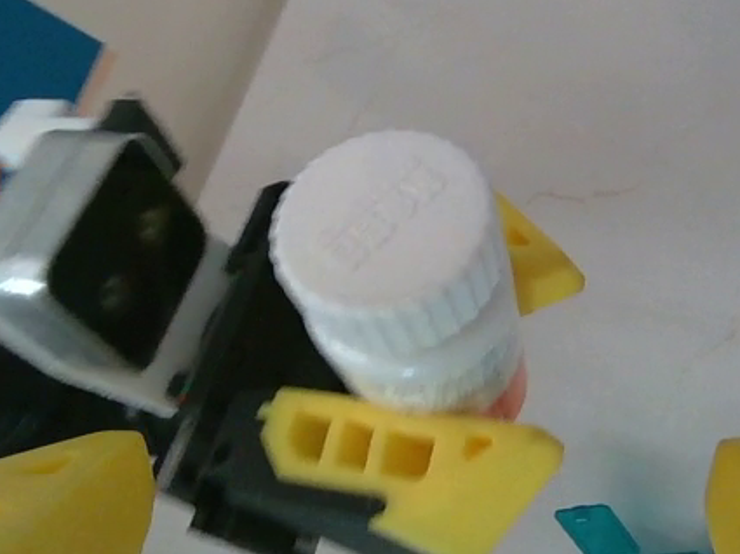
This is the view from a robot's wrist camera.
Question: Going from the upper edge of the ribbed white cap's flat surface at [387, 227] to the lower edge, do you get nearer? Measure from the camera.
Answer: Yes

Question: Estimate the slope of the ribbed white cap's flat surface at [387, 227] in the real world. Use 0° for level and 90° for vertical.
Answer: 28°

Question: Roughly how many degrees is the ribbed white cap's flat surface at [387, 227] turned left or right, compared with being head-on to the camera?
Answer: Left by 13°

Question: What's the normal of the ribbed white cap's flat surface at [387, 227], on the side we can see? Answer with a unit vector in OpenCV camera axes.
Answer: x=-0.21, y=-0.45, z=-0.86

